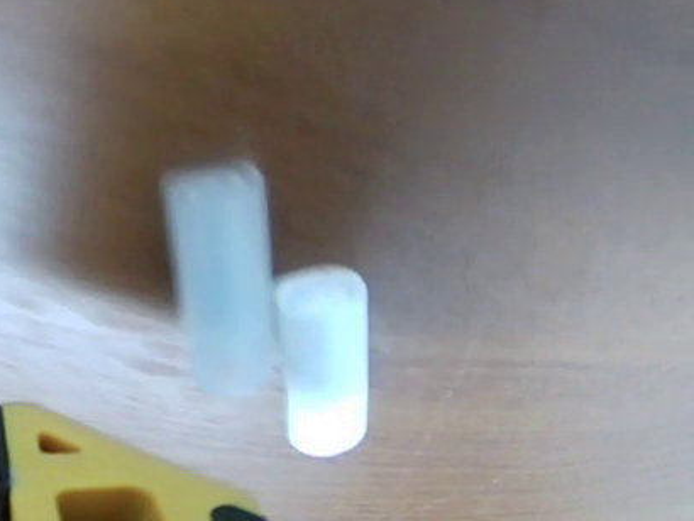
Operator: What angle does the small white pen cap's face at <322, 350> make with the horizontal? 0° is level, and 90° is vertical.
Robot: 2°.
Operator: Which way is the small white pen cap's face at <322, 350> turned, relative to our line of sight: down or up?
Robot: Down.
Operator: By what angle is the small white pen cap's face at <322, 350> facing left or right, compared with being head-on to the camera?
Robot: 13° right.
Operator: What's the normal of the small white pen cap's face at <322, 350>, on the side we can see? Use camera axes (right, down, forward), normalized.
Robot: (0.23, 0.46, -0.86)
